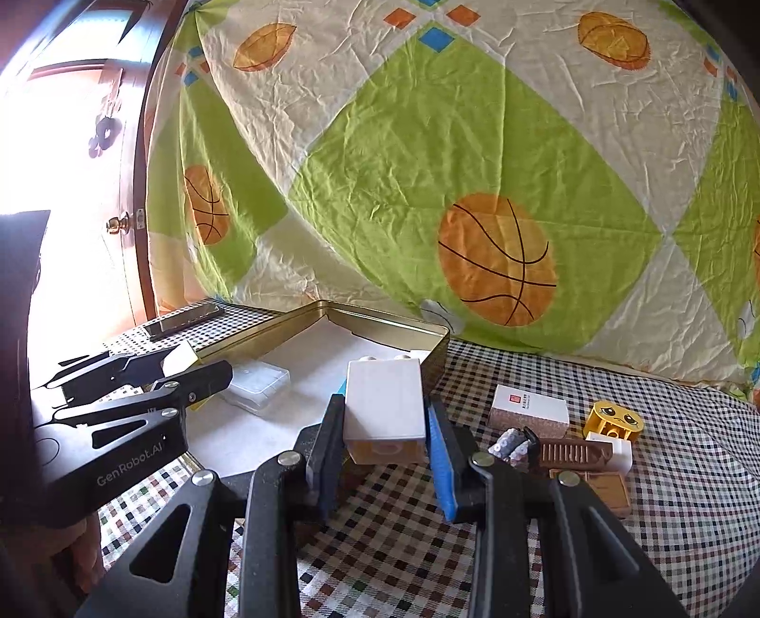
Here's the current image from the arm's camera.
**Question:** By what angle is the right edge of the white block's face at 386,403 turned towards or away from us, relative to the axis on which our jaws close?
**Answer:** 4 degrees towards

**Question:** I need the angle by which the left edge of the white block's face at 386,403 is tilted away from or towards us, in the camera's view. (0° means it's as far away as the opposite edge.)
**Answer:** 4 degrees away

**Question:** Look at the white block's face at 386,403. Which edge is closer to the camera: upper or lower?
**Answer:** lower

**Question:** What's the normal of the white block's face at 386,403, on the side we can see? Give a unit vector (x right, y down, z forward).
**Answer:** (-0.08, -0.70, -0.71)

